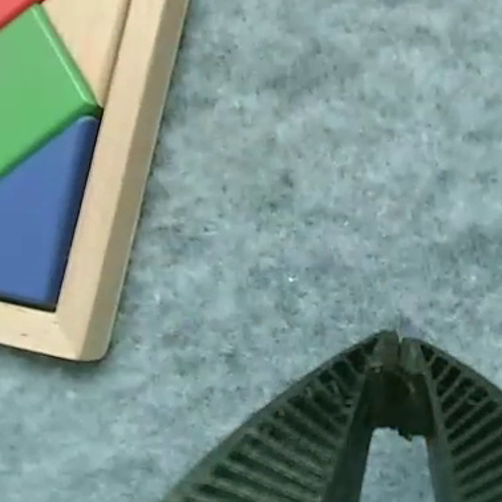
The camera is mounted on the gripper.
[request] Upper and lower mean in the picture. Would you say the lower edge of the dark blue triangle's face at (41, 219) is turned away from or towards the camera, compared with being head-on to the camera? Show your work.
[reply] Normal (right, down, forward): x=-0.42, y=-0.11, z=-0.90
Result: towards the camera
